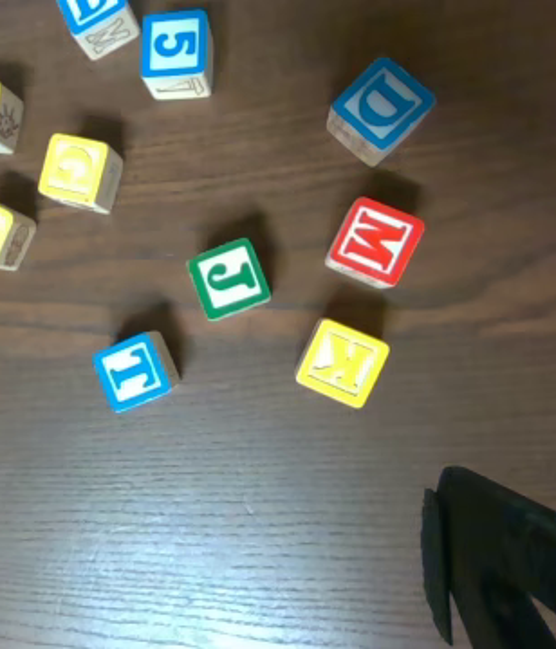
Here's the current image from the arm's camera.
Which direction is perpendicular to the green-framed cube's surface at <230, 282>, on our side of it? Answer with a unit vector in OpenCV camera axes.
(0.00, 0.02, -1.00)
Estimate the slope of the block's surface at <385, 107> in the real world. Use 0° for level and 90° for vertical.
1 degree
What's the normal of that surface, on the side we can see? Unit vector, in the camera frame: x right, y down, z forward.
(-0.01, 0.02, -1.00)
